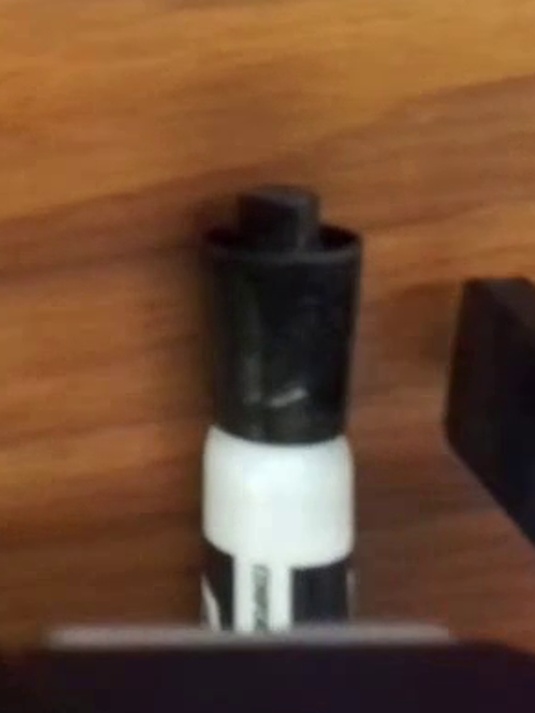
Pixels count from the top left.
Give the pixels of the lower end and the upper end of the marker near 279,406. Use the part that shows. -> 280,635 and 279,188
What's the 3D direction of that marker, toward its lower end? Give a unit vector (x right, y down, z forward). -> [-0.02, 0.96, 0.30]
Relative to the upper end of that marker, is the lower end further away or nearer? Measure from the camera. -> Further away.
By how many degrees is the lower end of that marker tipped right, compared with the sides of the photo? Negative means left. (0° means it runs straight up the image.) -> 0
